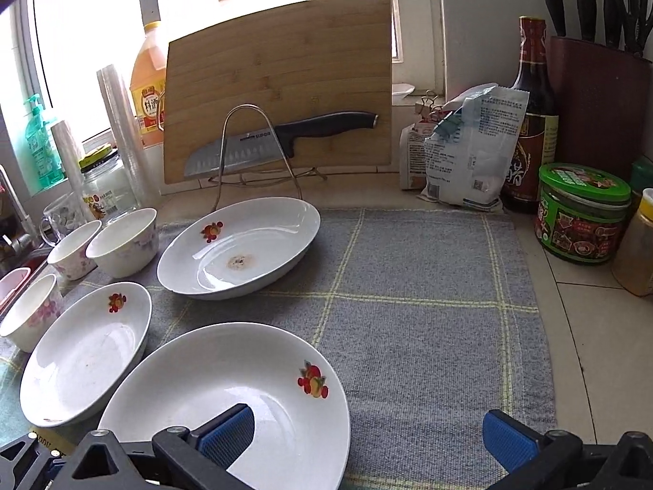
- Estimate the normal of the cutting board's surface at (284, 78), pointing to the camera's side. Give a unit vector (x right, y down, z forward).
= [-0.31, 0.19, -0.93]
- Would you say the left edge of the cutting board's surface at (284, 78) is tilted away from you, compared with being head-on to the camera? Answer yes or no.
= yes
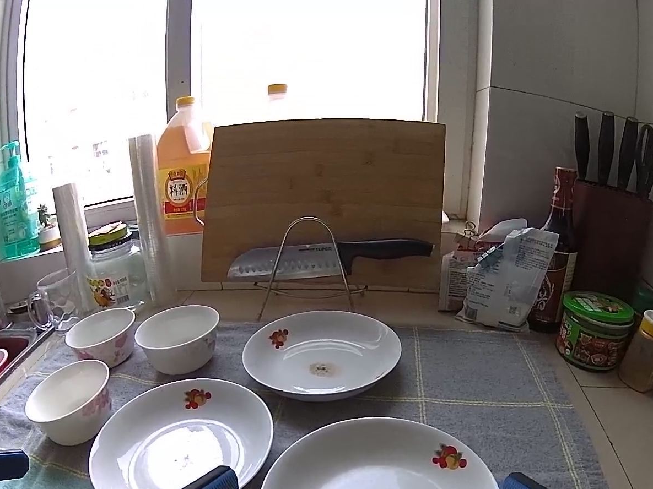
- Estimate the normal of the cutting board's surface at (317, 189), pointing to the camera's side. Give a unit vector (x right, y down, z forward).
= [-0.15, -0.09, -0.98]
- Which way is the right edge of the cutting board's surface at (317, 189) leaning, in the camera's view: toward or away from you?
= toward
